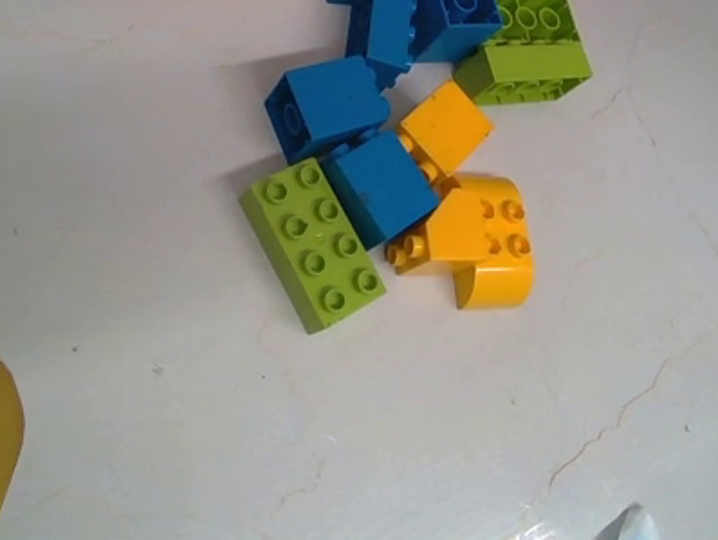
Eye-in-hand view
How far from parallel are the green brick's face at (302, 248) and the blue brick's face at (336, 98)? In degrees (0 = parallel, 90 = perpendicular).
4 degrees
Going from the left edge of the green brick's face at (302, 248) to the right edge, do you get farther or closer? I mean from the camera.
Farther
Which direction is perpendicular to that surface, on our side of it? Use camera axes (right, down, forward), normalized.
[0.35, -0.17, -0.92]
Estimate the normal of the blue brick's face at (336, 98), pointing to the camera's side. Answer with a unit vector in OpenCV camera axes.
[0.39, -0.21, -0.90]
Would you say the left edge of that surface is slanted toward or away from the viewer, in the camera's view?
Toward
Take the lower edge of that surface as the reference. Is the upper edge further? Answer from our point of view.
Yes
